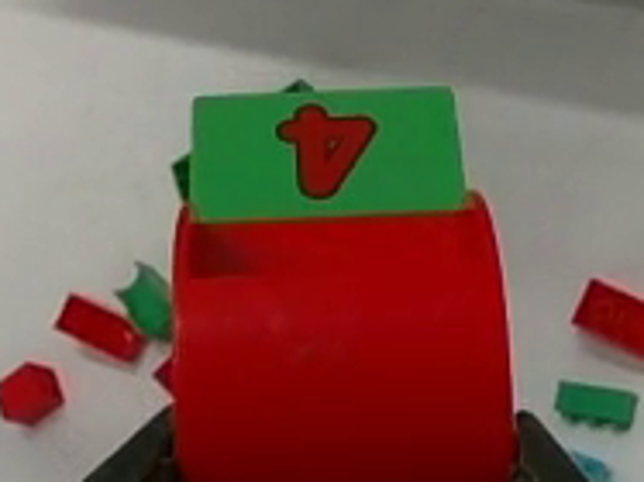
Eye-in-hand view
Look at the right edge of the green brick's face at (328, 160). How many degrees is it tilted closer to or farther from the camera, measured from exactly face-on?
farther by 1 deg
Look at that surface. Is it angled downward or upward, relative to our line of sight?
up
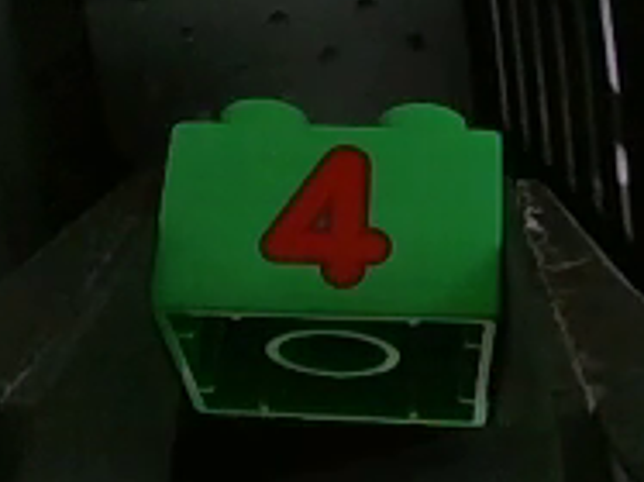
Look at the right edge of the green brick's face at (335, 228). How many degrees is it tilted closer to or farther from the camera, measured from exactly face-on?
closer by 8 deg
